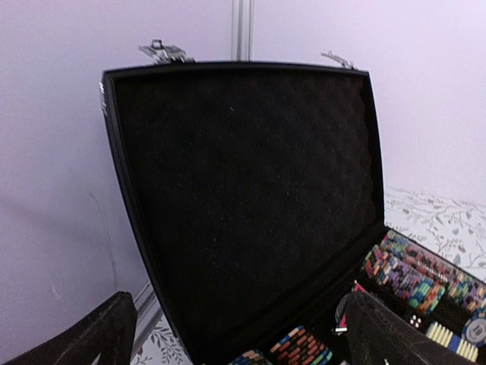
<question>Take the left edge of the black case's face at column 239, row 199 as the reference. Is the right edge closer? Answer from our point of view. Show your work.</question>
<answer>Normal (right, down, forward): x=0.60, y=0.09, z=-0.79
Result: no</answer>
